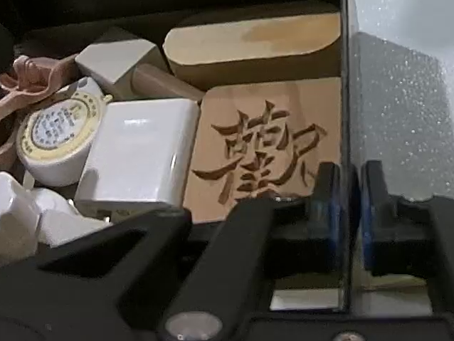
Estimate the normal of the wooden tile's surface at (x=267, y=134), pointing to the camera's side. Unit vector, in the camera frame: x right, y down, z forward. [-0.26, -0.55, -0.79]
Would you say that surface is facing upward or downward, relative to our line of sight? Up.
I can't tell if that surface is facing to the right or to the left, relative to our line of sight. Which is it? Left.
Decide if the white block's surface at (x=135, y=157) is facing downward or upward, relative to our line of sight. Up.
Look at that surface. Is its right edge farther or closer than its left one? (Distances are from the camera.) Closer.
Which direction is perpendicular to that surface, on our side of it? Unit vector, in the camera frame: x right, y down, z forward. [-0.27, -0.55, -0.80]
